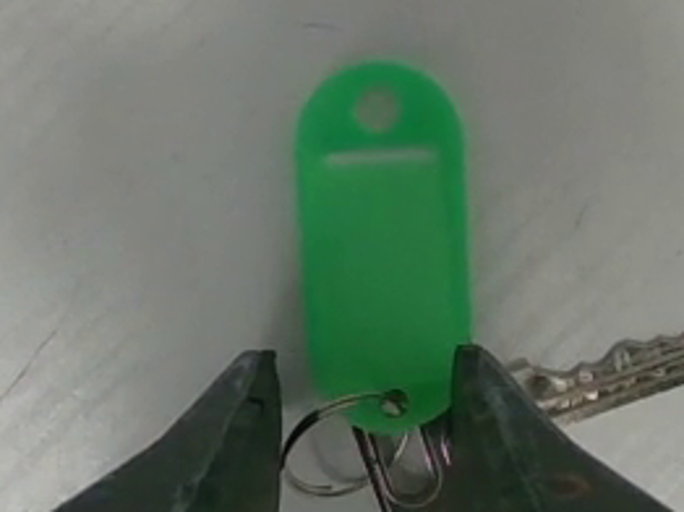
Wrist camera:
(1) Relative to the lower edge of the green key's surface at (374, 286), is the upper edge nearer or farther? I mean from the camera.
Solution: nearer
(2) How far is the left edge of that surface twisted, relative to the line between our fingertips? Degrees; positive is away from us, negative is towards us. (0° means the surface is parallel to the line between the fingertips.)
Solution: -1
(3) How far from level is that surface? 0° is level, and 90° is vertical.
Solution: 5°
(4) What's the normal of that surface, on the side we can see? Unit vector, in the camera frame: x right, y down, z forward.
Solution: (-0.01, 0.22, -0.98)
